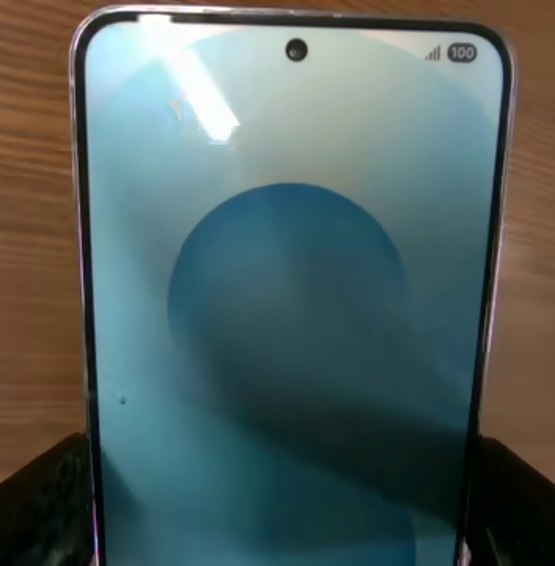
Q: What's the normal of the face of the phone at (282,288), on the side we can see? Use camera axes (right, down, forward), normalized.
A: [-0.01, 0.16, -0.99]
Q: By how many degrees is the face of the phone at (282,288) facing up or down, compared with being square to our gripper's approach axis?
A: 17 deg up
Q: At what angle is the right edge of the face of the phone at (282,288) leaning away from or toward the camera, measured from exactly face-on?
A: 0 deg
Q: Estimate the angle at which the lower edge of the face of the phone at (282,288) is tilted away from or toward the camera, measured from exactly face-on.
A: 10 deg away
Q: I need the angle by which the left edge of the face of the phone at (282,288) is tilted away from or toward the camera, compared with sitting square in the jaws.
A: 0 deg
